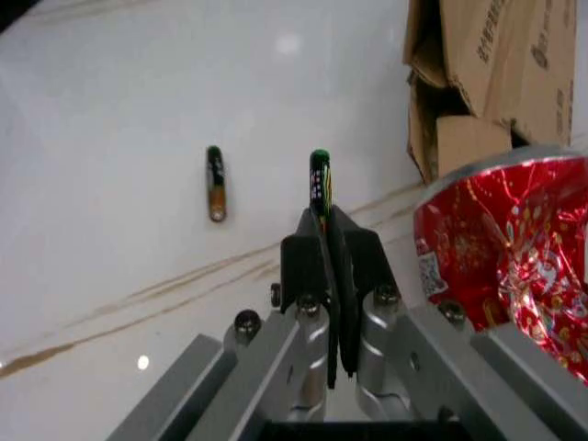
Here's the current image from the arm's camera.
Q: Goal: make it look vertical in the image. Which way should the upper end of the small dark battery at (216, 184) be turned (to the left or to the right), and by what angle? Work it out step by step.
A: Ends: upper (214, 146); lower (218, 221)
Result: turn it 3 degrees to the right
